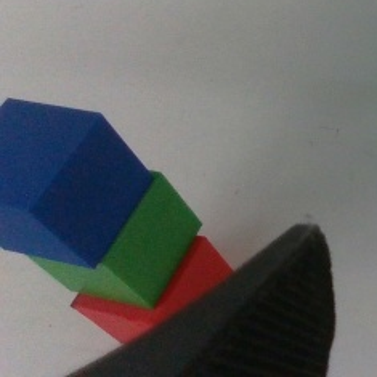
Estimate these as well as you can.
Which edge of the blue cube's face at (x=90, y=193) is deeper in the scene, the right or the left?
right
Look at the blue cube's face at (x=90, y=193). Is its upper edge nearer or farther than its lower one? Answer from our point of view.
nearer
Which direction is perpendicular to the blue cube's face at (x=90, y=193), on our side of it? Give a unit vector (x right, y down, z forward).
[0.71, 0.13, -0.70]
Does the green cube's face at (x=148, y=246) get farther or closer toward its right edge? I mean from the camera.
farther
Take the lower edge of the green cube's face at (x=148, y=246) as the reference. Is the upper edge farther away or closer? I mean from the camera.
closer
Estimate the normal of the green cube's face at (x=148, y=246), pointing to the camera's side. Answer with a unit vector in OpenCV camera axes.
[0.75, 0.18, -0.64]
